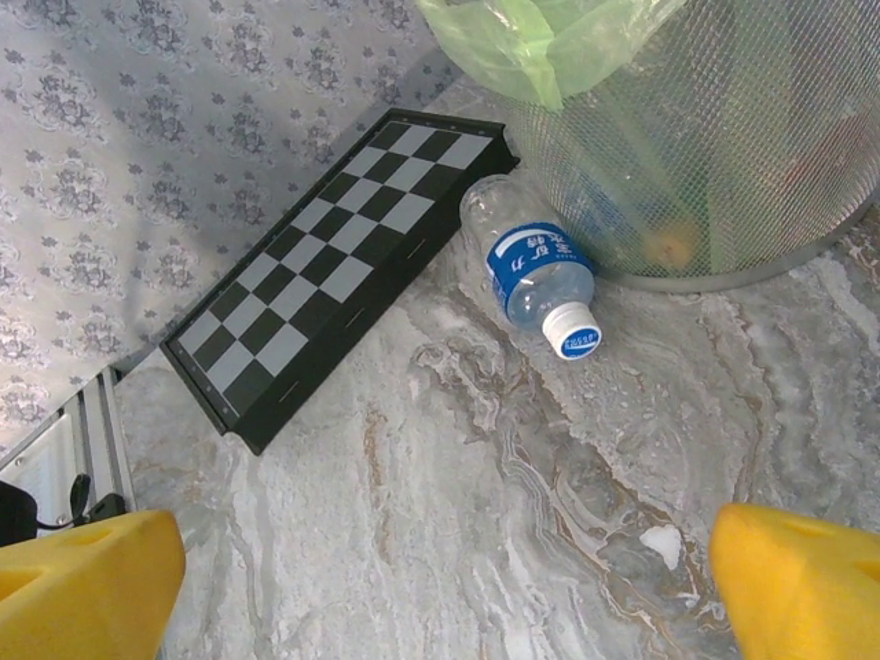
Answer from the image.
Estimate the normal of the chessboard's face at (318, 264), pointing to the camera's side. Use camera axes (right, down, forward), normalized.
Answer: (-0.44, -0.55, -0.71)
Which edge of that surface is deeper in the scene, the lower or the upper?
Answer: the upper edge
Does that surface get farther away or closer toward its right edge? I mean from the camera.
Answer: closer
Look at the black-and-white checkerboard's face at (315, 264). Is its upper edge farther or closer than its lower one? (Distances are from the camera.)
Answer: farther
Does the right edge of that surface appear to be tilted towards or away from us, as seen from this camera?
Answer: towards us
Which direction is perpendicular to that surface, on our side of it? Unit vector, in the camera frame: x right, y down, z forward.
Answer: (-0.44, -0.56, -0.71)
